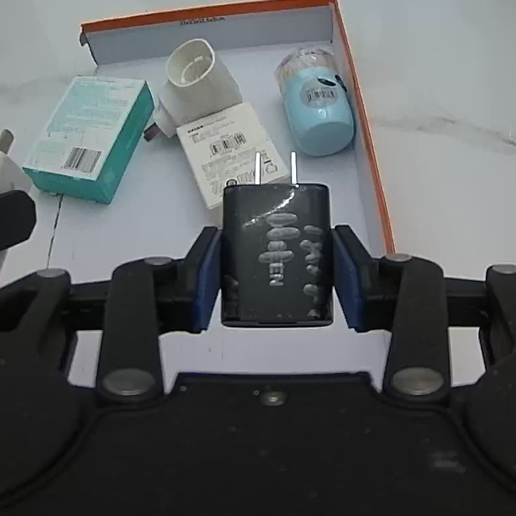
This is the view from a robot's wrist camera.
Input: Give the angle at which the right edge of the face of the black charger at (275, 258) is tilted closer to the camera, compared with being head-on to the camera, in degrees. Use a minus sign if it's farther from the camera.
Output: 2
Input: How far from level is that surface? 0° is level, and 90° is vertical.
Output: 14°
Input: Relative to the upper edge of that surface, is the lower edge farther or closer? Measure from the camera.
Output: Closer
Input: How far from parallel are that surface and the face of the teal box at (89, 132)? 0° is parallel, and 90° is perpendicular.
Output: 13°
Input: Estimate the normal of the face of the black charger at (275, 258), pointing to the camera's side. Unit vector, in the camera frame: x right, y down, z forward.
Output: (-0.06, -0.21, -0.98)
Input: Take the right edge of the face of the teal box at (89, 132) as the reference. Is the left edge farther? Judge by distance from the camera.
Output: Yep
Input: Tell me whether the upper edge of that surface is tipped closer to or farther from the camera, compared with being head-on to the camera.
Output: Farther
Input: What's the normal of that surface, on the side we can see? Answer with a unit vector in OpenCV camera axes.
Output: (-0.12, -0.42, -0.90)
